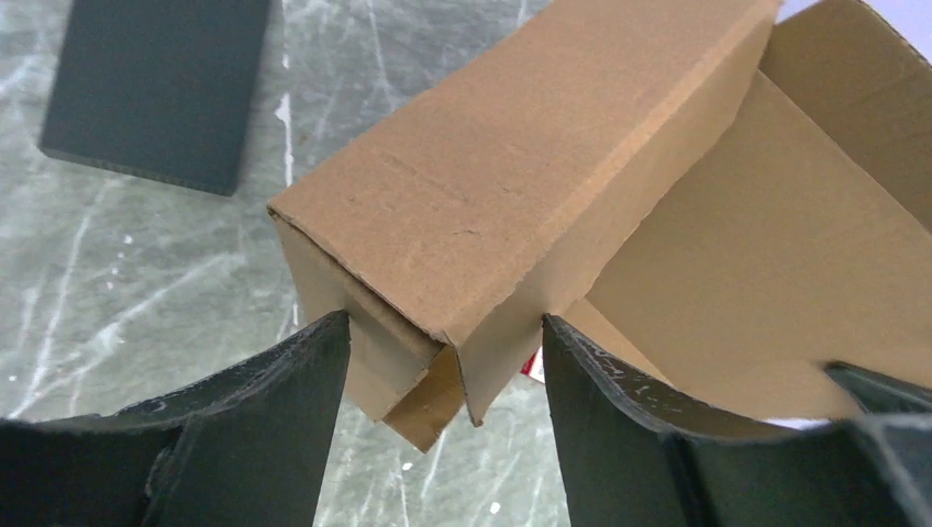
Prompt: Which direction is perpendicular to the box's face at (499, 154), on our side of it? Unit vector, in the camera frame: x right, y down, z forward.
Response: x=-0.03, y=-0.52, z=-0.85

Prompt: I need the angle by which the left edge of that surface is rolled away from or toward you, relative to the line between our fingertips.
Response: 2° away from me.

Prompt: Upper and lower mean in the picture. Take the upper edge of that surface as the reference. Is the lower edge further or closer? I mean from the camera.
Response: Closer.

